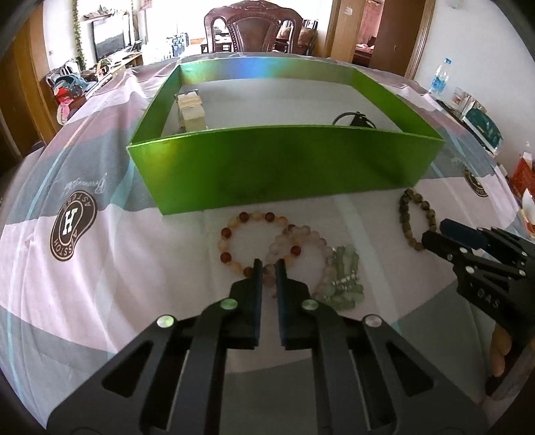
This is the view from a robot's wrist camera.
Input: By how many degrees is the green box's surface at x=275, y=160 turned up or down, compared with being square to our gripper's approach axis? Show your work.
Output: Normal (right, down, forward): (0.20, 0.84, -0.51)
Fingers: (-0.01, -0.29, 0.96)
Result: down by 41 degrees
